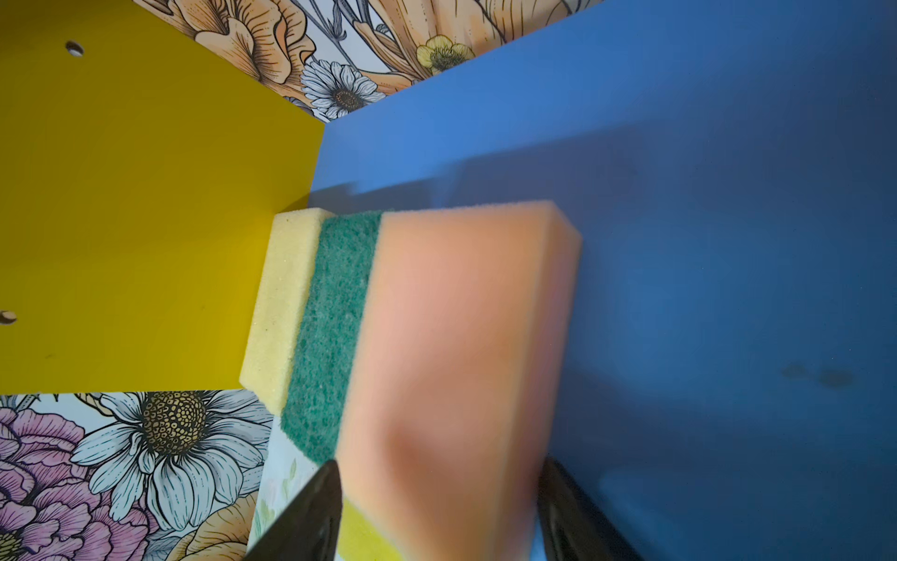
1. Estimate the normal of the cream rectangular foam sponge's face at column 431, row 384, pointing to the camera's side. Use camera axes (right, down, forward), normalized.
[-0.58, -0.22, -0.78]
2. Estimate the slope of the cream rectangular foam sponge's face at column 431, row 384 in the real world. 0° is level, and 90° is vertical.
4 degrees.
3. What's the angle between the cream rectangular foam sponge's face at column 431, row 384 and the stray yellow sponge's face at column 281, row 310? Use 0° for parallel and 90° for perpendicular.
3 degrees.
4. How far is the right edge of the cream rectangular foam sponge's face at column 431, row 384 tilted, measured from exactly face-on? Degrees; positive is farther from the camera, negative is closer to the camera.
-39
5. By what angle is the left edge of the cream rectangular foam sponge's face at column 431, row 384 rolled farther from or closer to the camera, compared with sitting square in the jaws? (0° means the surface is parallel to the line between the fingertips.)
38 degrees farther from the camera.
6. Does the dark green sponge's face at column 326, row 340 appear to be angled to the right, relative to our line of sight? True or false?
False.
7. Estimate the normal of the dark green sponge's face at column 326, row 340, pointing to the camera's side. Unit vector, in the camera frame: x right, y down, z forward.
[-0.64, -0.20, -0.74]
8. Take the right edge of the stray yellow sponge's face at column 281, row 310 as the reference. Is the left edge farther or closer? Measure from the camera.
Farther.
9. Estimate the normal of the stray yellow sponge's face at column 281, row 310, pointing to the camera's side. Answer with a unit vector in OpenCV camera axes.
[-0.62, -0.20, -0.76]
